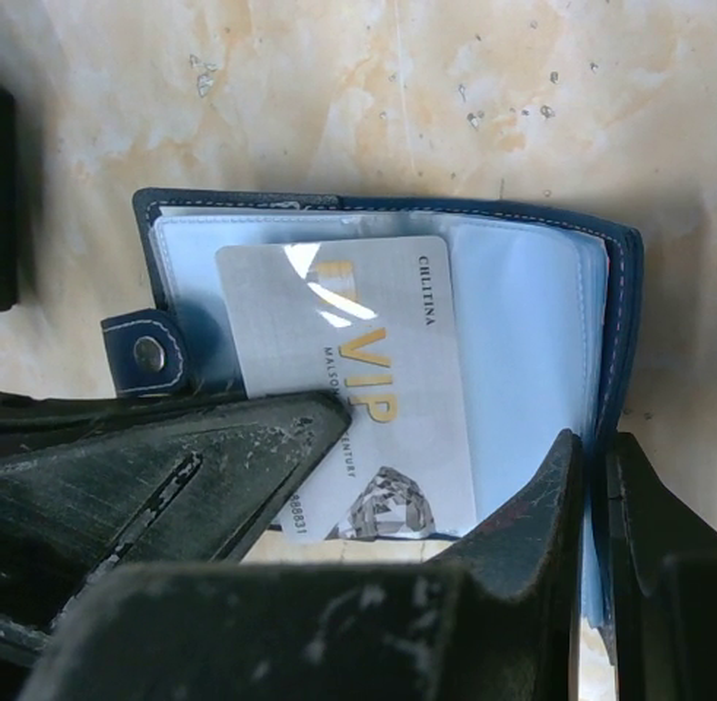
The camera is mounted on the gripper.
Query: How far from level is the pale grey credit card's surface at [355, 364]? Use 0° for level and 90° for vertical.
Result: 27°
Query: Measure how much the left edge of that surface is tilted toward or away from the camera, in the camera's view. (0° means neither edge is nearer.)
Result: away from the camera by 21°
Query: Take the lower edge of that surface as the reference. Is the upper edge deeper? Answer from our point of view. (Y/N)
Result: N
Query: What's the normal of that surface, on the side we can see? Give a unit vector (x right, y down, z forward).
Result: (-0.34, 0.30, -0.89)
